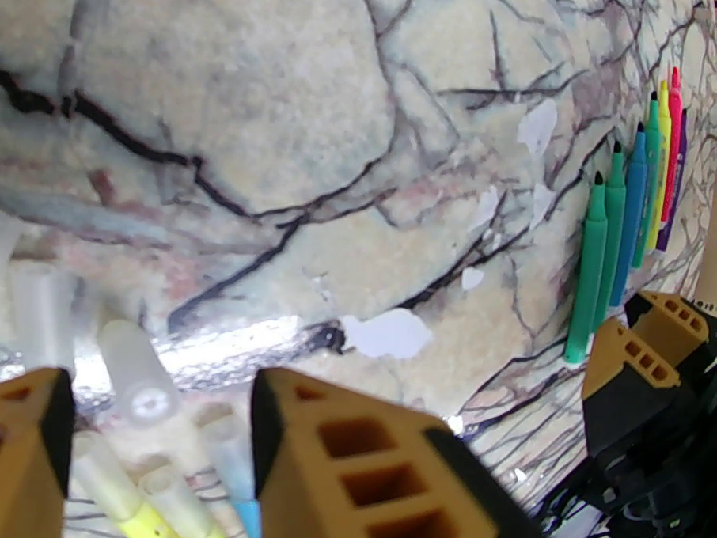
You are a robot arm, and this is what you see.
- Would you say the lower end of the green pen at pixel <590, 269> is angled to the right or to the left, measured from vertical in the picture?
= Left
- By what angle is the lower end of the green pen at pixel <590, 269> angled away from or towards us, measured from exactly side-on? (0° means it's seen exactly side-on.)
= 25° away
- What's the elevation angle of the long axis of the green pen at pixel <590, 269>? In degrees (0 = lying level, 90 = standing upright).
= 0°
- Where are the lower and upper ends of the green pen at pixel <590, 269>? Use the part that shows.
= <571, 364> and <599, 172>
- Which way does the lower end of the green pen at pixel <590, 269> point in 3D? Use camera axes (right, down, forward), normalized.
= x=0.04, y=0.91, z=0.40
